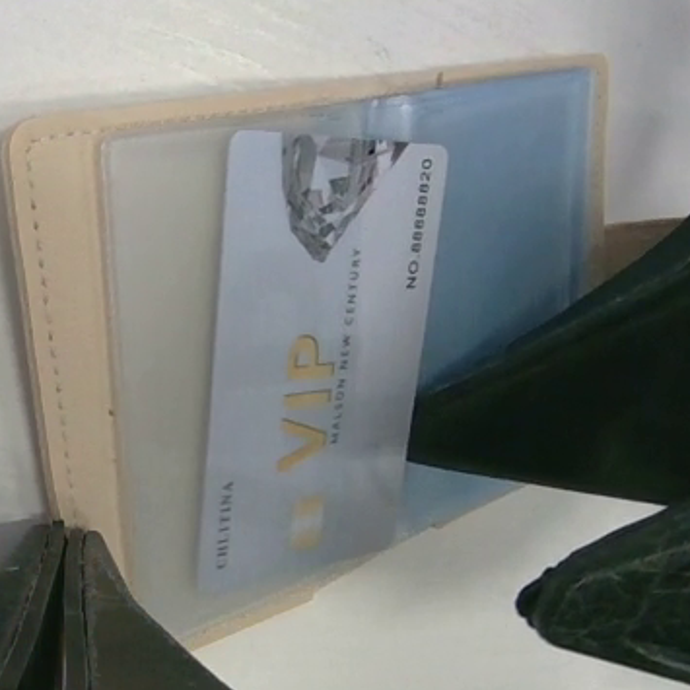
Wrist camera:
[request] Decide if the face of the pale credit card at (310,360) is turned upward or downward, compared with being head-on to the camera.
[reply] down
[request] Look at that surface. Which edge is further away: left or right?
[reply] right
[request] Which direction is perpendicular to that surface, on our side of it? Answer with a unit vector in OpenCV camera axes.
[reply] x=0.69, y=0.15, z=-0.71
